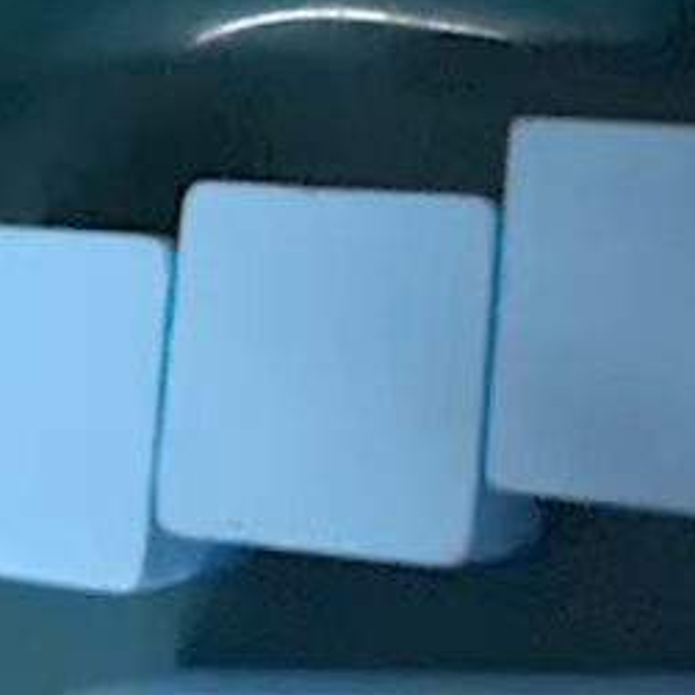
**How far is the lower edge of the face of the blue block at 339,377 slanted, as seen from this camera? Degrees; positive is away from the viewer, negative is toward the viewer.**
-1

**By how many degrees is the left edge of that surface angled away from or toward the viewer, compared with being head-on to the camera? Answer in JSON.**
{"direction": "away", "degrees": 16}

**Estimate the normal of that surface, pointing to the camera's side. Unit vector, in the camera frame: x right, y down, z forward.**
[-0.28, -0.03, -0.96]

